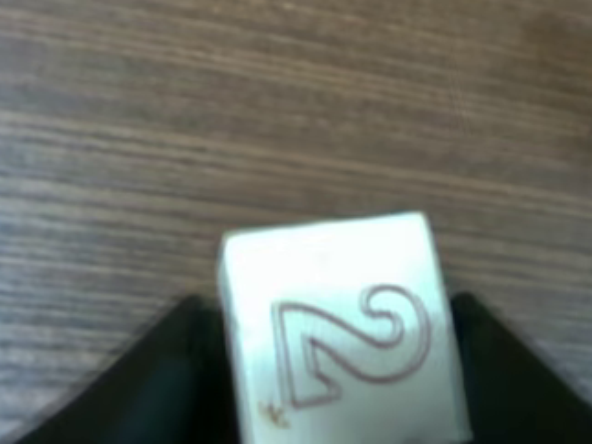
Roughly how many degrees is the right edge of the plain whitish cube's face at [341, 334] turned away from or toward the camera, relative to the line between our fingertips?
10 degrees away.

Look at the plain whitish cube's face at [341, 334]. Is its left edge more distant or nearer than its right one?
Nearer.

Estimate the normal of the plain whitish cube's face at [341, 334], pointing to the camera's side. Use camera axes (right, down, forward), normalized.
[0.13, -0.19, -0.97]

